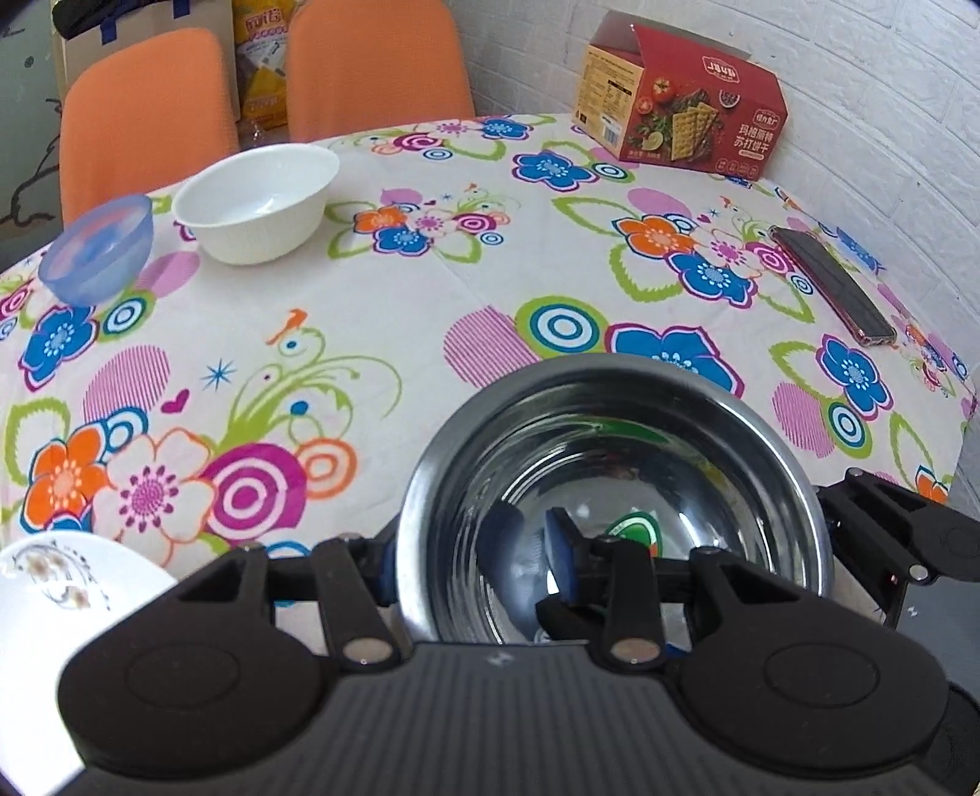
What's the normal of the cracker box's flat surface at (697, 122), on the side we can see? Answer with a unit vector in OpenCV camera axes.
x=0.27, y=0.77, z=-0.57
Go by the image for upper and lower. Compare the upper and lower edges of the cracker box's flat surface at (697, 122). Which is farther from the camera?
lower
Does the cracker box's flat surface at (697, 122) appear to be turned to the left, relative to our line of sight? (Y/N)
N
